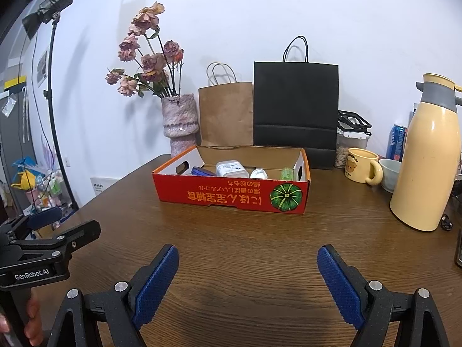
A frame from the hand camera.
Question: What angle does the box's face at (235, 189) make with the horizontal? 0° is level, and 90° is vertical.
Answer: 87 deg

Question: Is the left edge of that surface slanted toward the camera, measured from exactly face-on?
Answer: no

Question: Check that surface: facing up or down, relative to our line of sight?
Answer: down

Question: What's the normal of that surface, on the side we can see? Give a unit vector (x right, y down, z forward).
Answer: [-0.28, 0.43, -0.86]

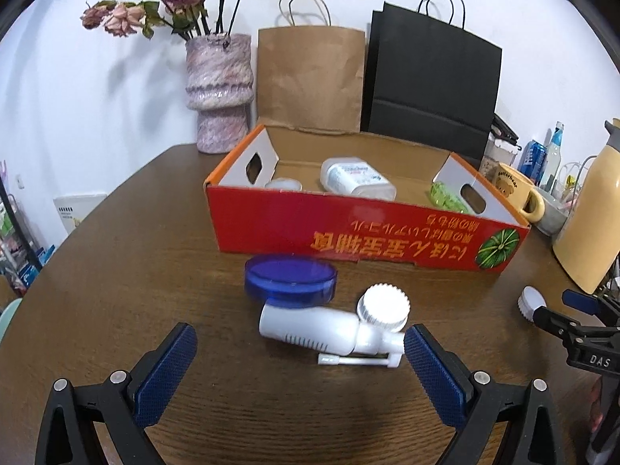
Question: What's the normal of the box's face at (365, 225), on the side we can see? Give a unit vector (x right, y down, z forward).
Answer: [-0.04, 0.65, -0.76]

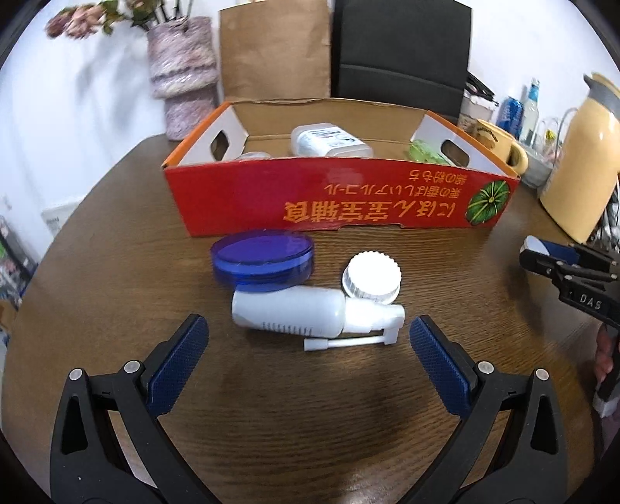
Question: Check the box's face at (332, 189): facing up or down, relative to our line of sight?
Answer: down

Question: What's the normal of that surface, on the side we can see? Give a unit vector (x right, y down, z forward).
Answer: [0.08, 0.77, -0.63]

